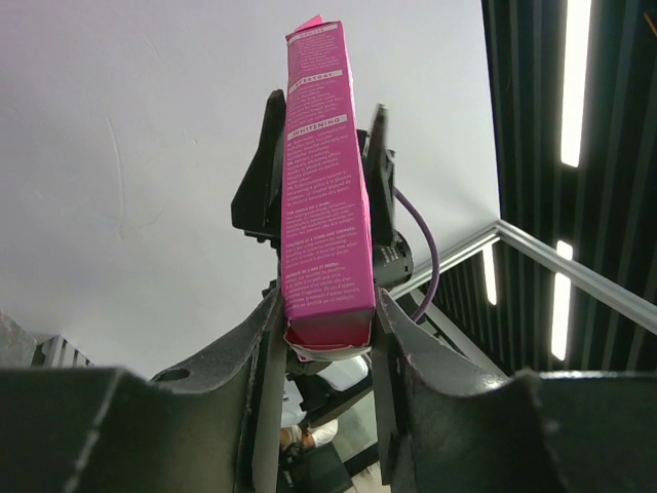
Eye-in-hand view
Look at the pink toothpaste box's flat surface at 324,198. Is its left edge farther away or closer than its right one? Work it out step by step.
Normal (right, down, forward): (-0.26, -0.49, -0.84)
Result: Farther away

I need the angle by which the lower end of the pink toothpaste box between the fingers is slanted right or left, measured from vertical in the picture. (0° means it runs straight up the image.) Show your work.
Ends: lower 330,359; upper 315,17
Result: 3° right

